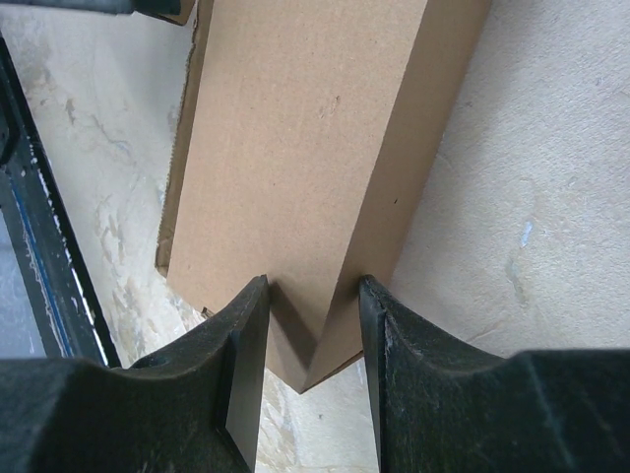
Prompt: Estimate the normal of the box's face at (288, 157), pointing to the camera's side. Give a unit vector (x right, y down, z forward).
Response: x=-0.60, y=0.08, z=-0.80

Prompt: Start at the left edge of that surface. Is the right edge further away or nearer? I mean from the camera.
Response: Nearer

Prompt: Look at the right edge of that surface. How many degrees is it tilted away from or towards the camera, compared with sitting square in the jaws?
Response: Towards by 35°

